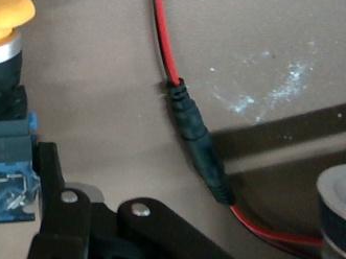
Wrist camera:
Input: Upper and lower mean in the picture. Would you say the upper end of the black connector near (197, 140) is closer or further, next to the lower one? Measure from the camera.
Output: Closer
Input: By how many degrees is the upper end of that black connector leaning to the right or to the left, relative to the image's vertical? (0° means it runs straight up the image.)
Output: Left by 24 deg
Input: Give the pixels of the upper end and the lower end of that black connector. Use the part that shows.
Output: (171, 82) and (227, 206)
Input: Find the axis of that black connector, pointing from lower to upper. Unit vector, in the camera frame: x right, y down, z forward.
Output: [-0.32, -0.79, -0.53]
